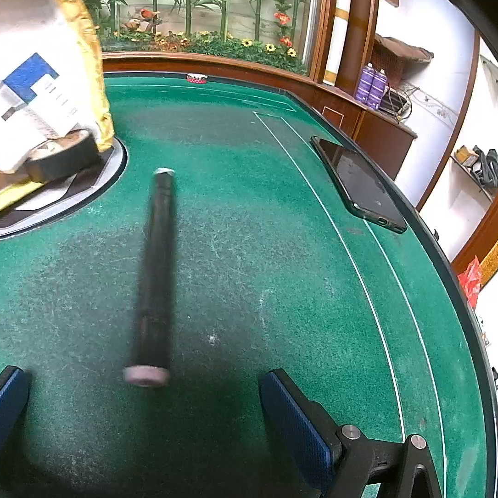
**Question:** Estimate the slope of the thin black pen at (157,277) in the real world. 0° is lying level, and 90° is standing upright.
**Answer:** 0°

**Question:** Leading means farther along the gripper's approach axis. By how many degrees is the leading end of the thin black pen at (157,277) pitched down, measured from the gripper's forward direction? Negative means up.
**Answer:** -41

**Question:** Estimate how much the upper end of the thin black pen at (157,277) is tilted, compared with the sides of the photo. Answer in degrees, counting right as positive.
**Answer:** 4

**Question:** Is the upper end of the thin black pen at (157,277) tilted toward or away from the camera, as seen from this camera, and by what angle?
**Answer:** 45° away

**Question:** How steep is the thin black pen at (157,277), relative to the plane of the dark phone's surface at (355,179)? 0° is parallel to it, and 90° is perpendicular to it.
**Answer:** 1°

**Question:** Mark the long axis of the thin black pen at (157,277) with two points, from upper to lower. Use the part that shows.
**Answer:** (165,167) and (148,387)

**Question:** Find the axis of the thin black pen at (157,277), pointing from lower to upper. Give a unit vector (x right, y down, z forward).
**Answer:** x=-0.15, y=-0.72, z=0.68

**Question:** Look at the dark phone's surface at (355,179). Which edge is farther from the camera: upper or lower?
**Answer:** upper

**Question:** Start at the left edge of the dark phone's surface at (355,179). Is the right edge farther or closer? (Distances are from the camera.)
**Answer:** farther

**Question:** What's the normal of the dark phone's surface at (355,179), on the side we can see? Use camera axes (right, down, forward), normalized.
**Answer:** x=0.27, y=-0.69, z=-0.67

